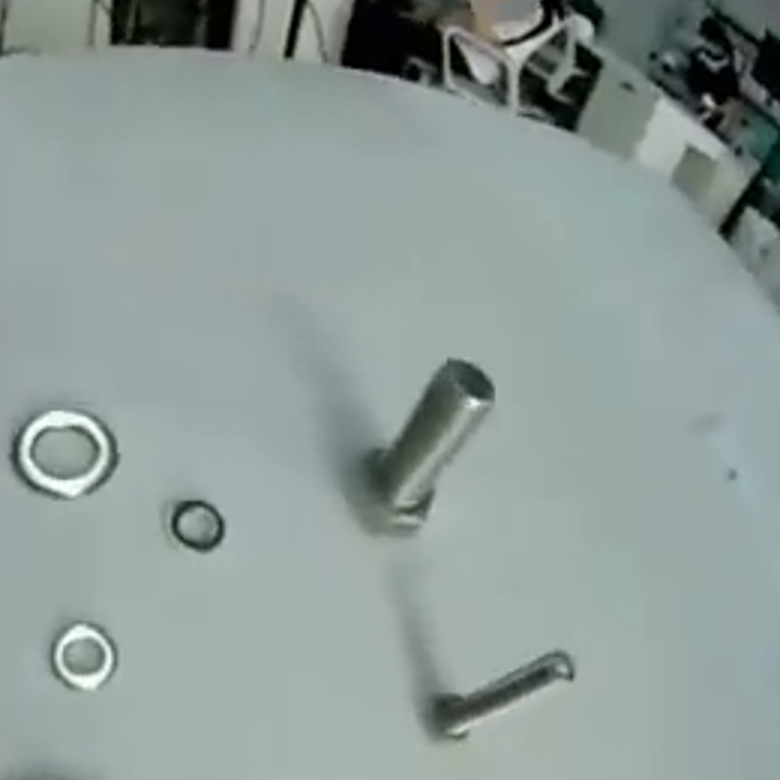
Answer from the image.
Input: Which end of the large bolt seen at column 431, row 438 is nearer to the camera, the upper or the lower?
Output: upper
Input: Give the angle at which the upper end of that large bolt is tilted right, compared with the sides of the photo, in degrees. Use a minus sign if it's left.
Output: 32
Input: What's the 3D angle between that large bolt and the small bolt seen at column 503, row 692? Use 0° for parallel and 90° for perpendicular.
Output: 5°
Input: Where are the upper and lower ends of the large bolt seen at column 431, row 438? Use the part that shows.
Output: column 475, row 365 and column 385, row 509
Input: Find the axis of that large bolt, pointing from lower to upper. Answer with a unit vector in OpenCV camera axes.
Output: [0.38, -0.70, -0.60]
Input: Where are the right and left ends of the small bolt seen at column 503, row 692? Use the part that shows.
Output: column 572, row 657 and column 433, row 724
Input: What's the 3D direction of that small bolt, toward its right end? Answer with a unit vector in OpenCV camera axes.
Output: [0.40, -0.64, -0.65]
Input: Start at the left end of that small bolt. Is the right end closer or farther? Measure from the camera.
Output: closer
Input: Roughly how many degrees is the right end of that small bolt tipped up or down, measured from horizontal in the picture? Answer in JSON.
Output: {"direction": "up", "degrees": 26}
